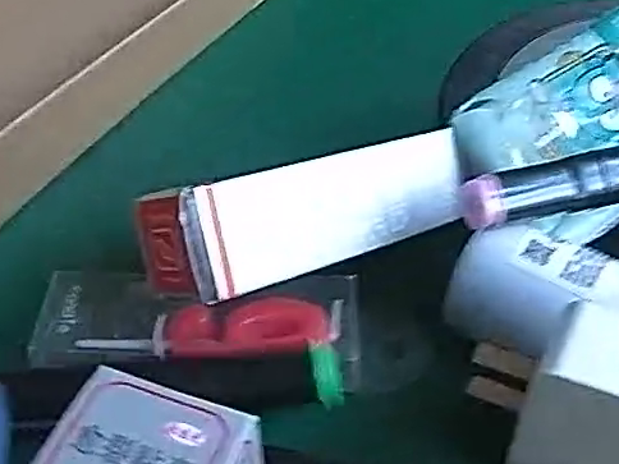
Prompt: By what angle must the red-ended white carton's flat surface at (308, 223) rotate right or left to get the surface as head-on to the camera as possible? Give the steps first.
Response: Normal (right, down, forward): (0.61, 0.01, -0.79)
Result: Turn it 37° left

